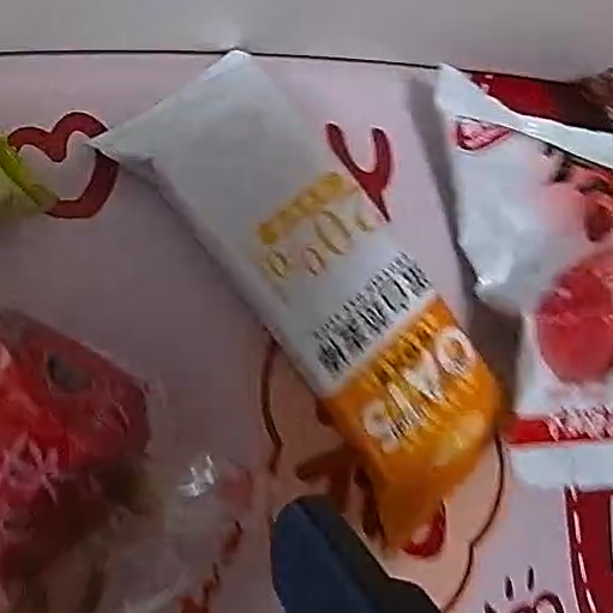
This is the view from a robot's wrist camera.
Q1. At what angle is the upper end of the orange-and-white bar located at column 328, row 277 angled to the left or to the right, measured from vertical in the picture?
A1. Left by 36°

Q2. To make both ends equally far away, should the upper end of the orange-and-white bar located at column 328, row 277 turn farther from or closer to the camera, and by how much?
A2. Turn it farther from the camera by 2°

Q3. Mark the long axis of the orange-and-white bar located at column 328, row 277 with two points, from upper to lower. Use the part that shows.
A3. column 169, row 77 and column 466, row 490

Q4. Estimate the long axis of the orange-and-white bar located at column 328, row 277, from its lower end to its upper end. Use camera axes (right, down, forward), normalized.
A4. x=-0.60, y=-0.80, z=-0.05

